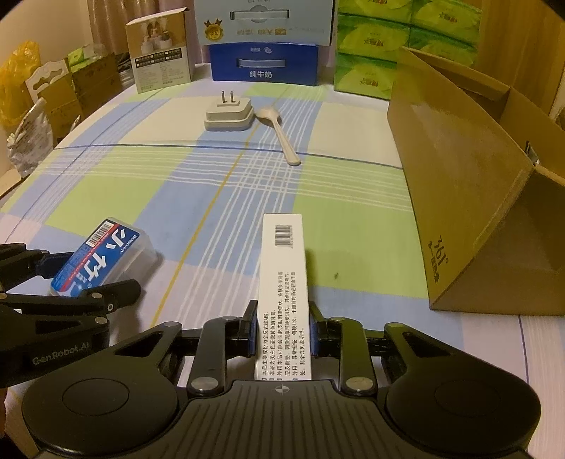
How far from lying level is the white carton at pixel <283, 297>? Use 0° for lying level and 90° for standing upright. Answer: 2 deg.
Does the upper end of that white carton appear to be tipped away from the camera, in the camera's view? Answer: Yes.
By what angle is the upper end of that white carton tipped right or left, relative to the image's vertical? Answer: 1 deg left.
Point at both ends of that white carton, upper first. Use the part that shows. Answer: <281, 213> and <284, 380>
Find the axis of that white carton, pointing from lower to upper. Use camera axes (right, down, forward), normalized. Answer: (-0.02, -0.72, 0.69)
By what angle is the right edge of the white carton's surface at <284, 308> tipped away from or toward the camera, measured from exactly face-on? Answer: 2 deg toward.
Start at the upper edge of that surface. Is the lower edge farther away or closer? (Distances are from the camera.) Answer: Closer.
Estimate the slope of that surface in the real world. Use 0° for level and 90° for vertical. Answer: 3 deg.
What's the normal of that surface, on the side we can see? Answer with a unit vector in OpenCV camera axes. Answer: (-0.03, -0.69, -0.73)
